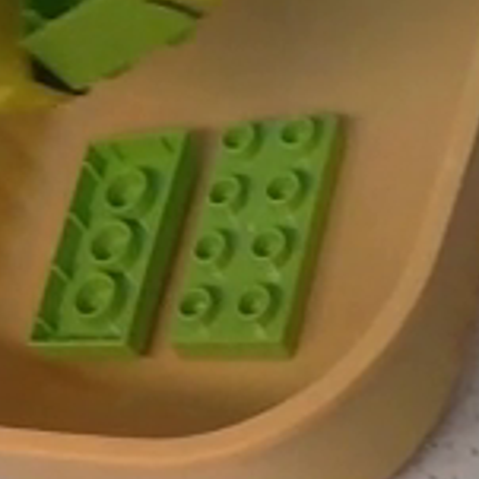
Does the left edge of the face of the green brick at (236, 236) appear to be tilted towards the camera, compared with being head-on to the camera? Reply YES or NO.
NO
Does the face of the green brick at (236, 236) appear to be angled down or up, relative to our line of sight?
up
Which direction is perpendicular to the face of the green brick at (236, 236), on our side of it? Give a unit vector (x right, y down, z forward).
[-0.43, -0.54, -0.72]
